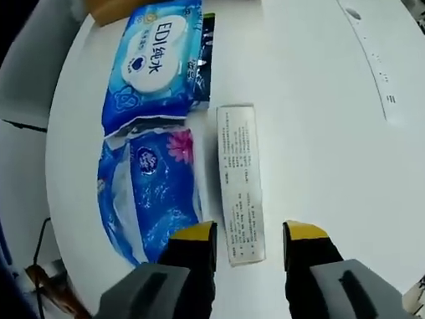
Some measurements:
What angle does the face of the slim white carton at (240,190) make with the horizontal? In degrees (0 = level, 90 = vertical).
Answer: 3 degrees
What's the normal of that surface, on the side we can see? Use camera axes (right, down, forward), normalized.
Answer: (-0.02, -0.08, -1.00)
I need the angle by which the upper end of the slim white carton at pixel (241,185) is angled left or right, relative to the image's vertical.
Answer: 4 degrees left
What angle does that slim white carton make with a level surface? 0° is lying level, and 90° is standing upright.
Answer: 0 degrees
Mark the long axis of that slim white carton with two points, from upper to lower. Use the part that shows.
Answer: (236,104) and (247,265)
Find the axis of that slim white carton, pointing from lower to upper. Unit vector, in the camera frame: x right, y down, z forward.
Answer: (-0.05, -1.00, 0.08)
